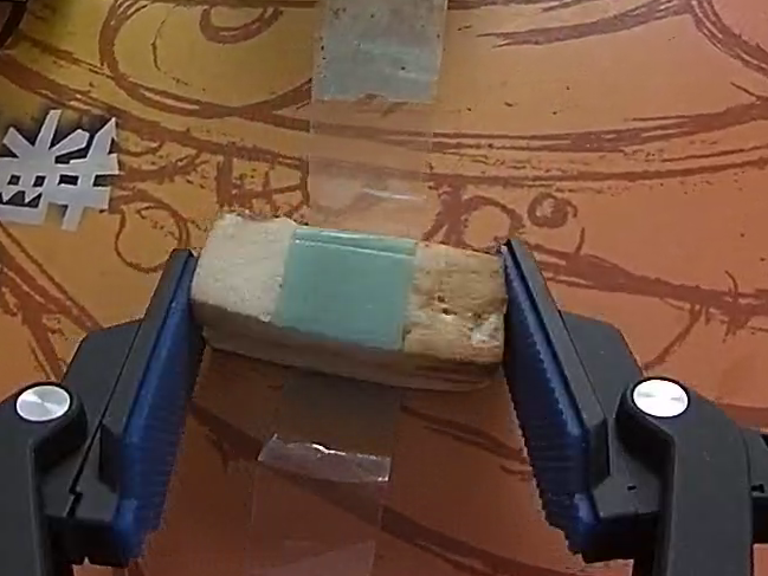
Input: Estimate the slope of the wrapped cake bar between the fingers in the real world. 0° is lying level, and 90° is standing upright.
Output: 2 deg
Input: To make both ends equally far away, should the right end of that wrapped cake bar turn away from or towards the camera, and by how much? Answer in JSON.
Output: {"turn": "away", "degrees": 5}
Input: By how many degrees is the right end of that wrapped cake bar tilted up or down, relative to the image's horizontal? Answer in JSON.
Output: {"direction": "down", "degrees": 9}
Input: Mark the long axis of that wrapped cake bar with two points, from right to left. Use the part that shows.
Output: (506, 328) and (194, 276)
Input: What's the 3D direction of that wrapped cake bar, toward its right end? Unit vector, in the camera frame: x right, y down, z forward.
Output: (0.99, 0.16, -0.03)
